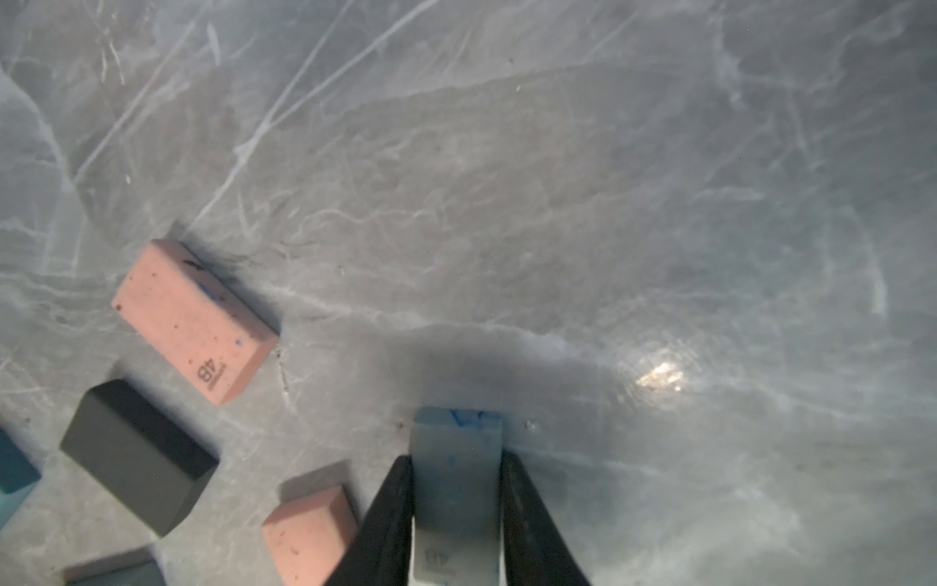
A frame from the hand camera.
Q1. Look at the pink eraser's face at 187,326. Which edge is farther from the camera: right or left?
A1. The left edge.

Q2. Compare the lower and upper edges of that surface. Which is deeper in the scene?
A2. The lower edge.

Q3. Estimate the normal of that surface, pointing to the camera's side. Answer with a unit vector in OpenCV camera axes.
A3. x=-0.10, y=0.10, z=-0.99

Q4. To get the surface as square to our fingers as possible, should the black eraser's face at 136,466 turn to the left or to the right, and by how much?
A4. Turn it 8° to the right.

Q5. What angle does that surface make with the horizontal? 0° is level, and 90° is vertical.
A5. 0°.

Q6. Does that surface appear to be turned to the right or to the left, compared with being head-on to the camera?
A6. To the left.

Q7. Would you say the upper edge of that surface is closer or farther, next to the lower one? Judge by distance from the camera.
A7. Closer.

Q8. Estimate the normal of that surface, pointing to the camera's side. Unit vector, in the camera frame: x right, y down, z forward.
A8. x=-0.10, y=0.12, z=-0.99

